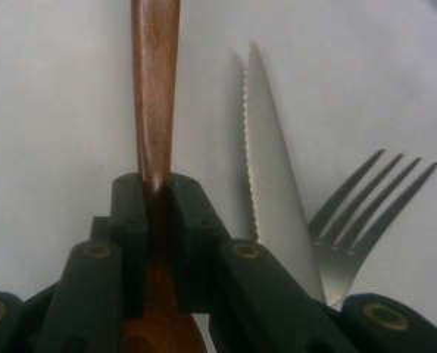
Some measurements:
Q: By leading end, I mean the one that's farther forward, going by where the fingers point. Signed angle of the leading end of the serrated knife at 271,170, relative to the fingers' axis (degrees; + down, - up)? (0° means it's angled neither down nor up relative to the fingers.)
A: -69
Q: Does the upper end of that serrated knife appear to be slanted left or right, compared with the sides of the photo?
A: left
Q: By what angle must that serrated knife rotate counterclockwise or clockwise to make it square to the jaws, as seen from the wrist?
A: turn it clockwise by 11 degrees
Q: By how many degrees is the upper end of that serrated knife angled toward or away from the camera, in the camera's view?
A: toward the camera by 1 degree
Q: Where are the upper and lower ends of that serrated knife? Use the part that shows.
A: 246,45 and 297,301
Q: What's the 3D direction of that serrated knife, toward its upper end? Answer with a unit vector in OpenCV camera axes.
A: [-0.18, -0.98, -0.01]
